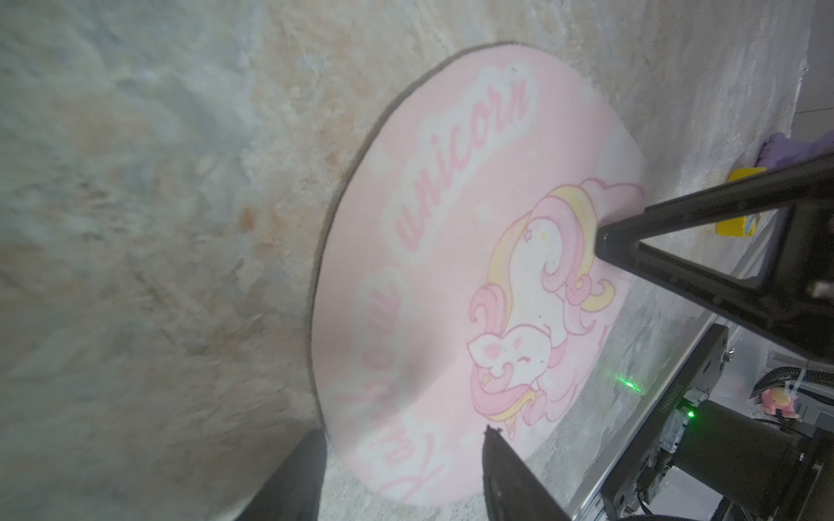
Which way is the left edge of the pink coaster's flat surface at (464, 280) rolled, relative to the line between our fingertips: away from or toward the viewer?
Toward.
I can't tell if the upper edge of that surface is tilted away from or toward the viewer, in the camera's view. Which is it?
Toward.
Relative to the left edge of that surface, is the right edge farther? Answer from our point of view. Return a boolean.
True
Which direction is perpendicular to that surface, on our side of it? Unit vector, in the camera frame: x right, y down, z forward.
[0.52, 0.22, -0.83]
